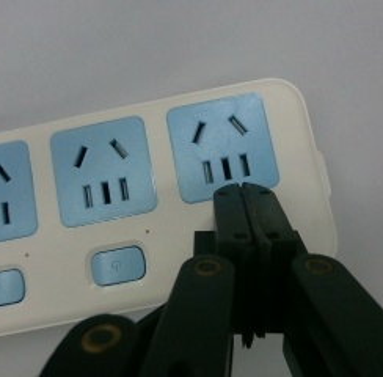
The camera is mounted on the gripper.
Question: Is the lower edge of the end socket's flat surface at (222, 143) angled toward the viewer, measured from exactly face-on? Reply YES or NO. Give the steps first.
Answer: Normal (right, down, forward): [-0.08, -0.13, -0.99]
Result: YES

